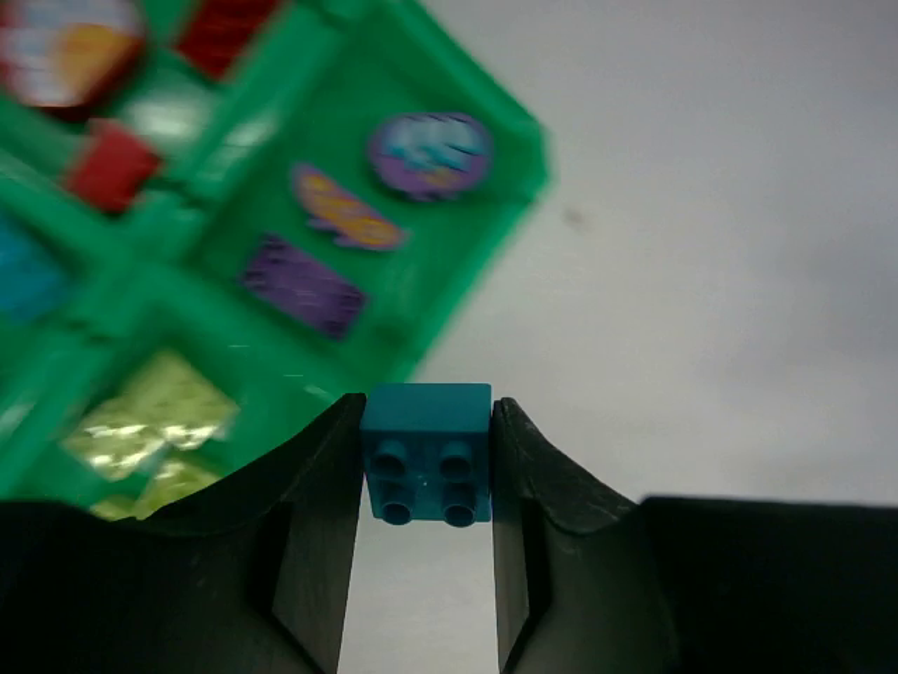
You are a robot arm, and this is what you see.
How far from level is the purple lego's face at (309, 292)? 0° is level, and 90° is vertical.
2 deg
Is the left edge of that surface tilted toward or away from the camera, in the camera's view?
toward
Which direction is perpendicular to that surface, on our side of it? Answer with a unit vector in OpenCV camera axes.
x=0.38, y=0.13, z=-0.91
